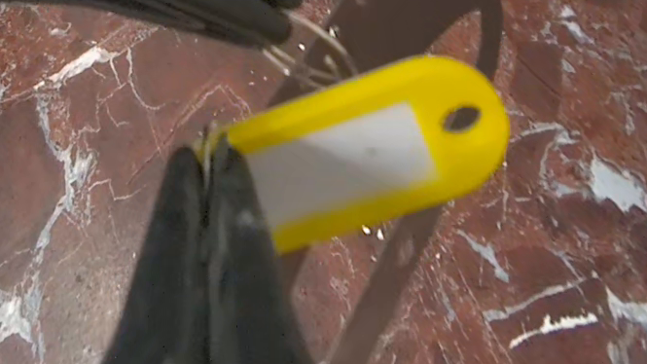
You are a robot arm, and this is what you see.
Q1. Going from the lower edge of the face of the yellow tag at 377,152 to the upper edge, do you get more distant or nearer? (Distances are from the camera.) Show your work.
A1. Normal (right, down, forward): (0.13, 0.72, -0.68)
Result: nearer

